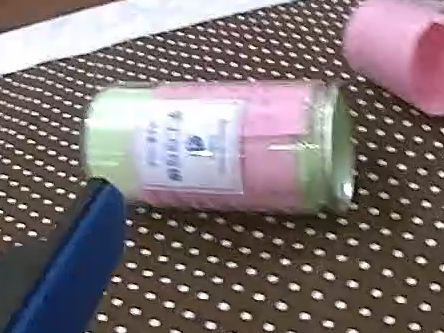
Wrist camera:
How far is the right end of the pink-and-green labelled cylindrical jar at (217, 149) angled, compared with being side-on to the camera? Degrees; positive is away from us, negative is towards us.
-20
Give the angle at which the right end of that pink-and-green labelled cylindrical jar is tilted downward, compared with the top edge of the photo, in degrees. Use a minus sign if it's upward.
3
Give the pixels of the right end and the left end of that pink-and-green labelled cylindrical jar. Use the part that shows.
(353, 153) and (81, 141)
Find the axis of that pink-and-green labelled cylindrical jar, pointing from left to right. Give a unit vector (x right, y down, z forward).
x=0.94, y=0.04, z=-0.33
